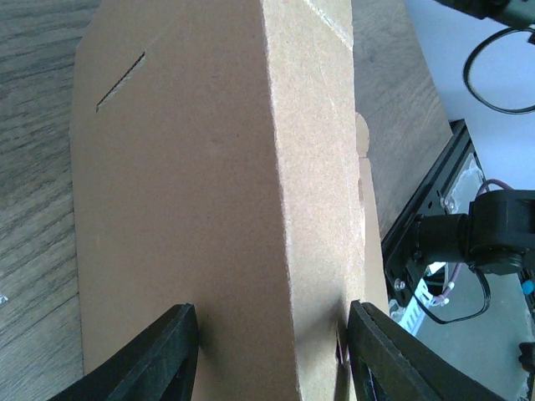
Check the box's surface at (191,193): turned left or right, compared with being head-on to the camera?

left

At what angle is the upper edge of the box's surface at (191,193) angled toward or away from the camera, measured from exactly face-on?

toward by 2 degrees

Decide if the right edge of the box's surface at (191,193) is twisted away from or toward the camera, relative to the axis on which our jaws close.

toward

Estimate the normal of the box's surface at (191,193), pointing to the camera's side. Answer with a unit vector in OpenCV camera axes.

x=-0.72, y=0.03, z=-0.70

